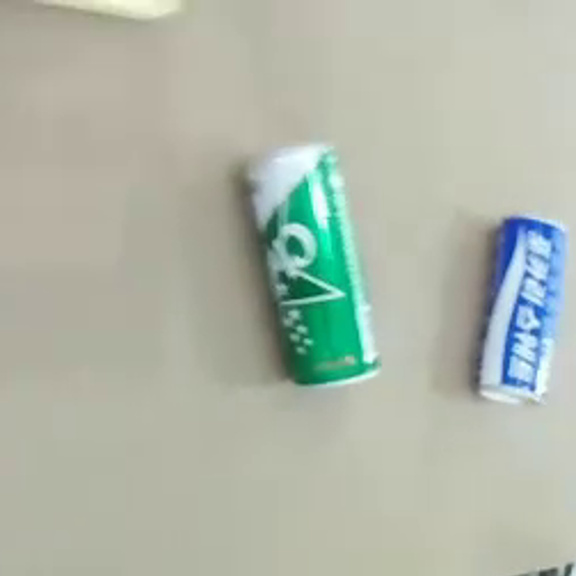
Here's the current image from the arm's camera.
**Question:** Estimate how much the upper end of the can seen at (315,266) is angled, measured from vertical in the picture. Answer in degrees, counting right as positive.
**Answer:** -13

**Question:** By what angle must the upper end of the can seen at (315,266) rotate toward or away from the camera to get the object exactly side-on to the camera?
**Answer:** turn it away from the camera by 4°

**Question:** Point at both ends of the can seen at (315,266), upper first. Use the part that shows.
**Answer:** (286,148) and (342,384)

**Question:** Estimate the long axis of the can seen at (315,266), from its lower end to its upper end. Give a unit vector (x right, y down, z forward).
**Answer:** (-0.22, -0.97, -0.09)

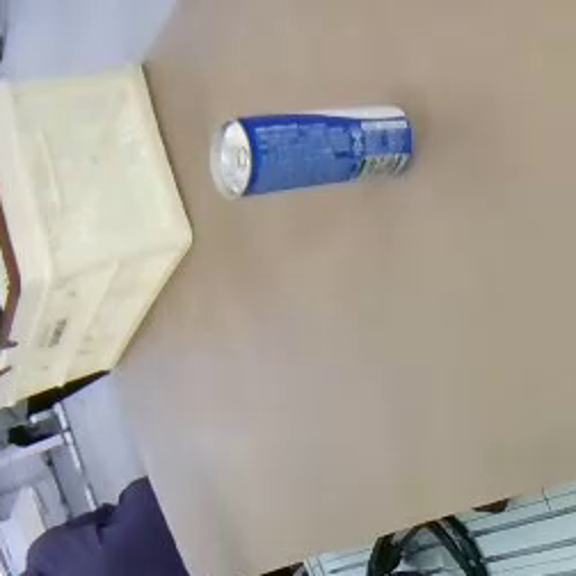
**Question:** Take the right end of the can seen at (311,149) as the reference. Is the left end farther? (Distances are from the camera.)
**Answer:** no

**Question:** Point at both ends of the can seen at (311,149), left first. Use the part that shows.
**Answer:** (210,162) and (412,141)

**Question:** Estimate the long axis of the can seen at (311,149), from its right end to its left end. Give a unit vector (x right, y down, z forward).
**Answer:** (-0.88, 0.17, -0.44)

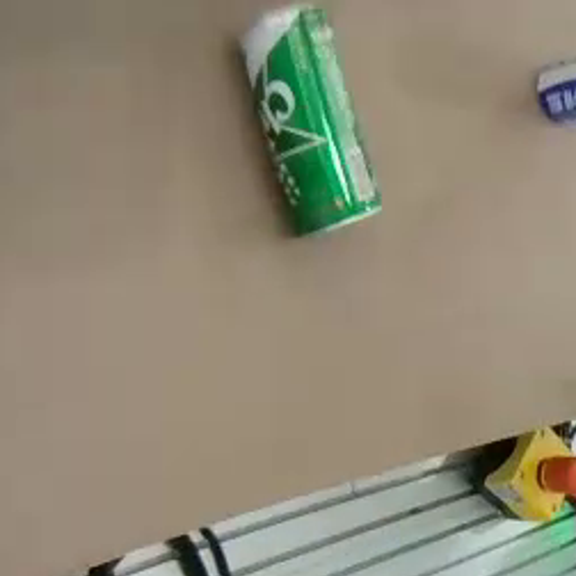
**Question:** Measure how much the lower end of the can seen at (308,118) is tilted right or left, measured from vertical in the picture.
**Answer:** right by 17°

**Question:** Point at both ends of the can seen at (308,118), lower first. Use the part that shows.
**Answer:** (342,226) and (278,10)

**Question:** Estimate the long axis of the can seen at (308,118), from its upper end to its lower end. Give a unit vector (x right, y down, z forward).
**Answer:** (0.35, 0.93, 0.10)

